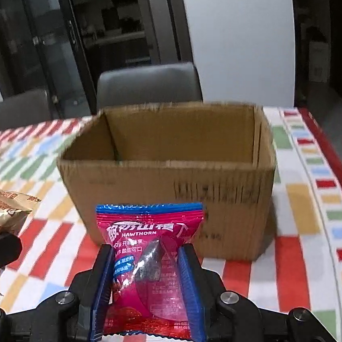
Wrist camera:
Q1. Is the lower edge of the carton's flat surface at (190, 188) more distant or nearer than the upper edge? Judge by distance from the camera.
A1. More distant.

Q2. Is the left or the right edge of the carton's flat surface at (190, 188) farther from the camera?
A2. Left.

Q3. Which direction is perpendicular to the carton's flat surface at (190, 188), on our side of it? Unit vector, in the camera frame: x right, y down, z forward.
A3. x=-0.21, y=0.61, z=-0.76

